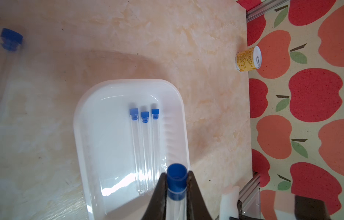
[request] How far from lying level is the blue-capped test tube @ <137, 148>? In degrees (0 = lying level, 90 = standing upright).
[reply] 1 degree
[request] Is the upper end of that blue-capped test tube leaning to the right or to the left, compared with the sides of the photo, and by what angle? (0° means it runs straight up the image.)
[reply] left by 6 degrees
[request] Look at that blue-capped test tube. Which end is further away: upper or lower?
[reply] lower
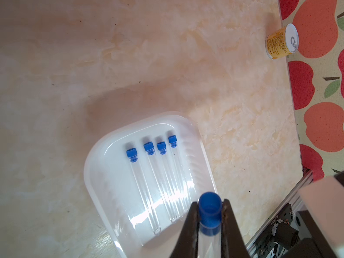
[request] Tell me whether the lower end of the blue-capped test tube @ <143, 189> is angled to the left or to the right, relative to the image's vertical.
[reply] right
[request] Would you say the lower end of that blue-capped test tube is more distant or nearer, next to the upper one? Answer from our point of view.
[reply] more distant
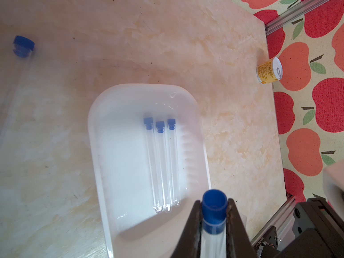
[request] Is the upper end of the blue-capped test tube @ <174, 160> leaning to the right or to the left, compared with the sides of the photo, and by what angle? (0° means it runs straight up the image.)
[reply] left by 4 degrees
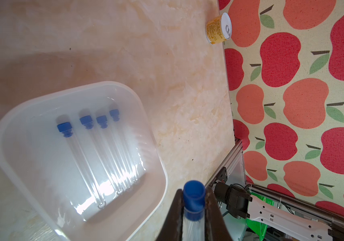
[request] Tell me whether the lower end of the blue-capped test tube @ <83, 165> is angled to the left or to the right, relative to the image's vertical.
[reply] right
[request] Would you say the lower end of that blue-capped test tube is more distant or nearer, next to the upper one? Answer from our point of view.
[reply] more distant
